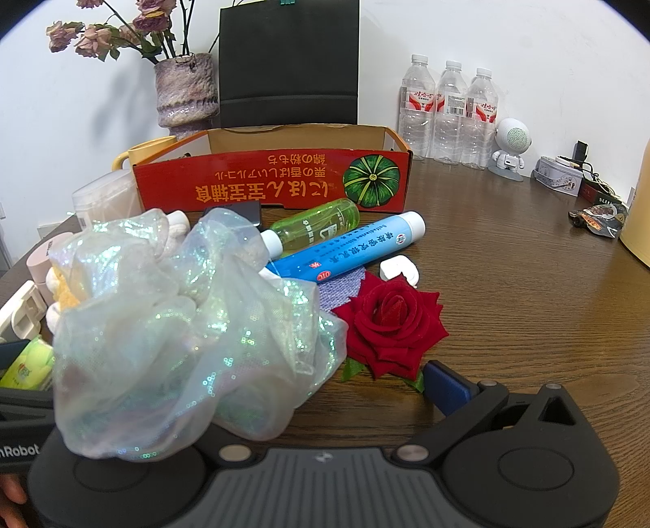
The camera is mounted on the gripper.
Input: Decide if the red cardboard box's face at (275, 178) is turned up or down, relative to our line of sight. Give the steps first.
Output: Normal (right, down, forward): x=-0.07, y=0.60, z=-0.80
Result: Down
